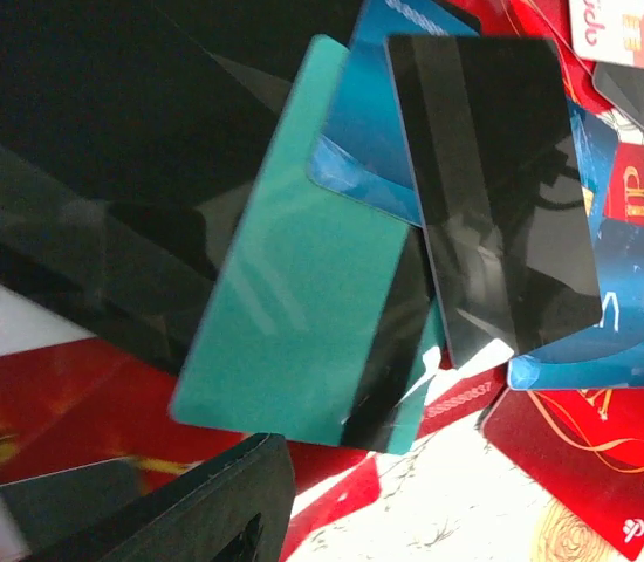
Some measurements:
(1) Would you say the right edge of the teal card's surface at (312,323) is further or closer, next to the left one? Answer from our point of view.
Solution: Further.
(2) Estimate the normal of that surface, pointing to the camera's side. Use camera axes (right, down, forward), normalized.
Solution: (0.26, 0.06, -0.96)
